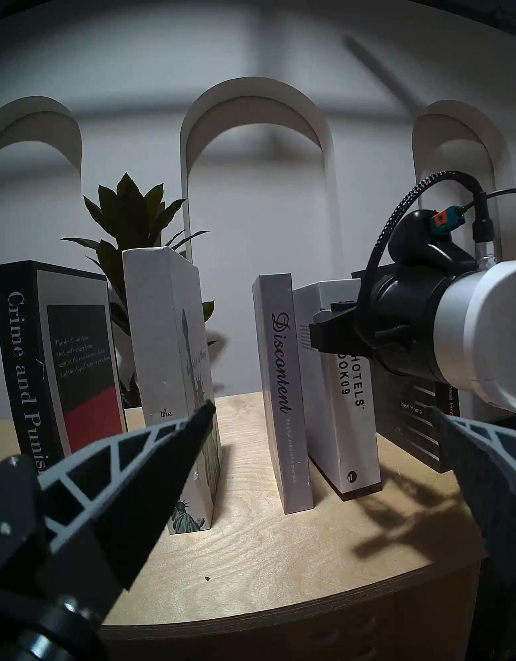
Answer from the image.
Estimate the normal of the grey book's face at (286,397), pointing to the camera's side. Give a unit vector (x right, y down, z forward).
[0.00, 0.08, -1.00]
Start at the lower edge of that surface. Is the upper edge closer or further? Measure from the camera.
closer
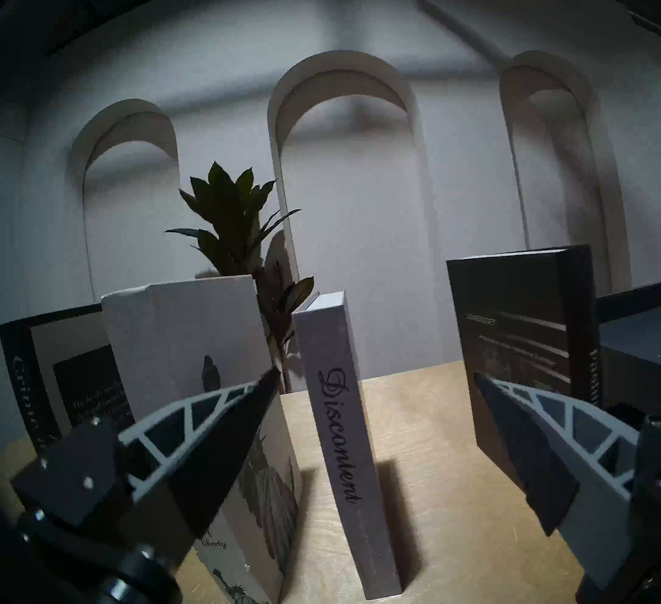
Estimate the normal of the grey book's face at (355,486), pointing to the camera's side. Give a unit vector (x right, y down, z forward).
[-0.10, 0.12, -0.99]
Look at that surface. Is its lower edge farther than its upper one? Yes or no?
yes
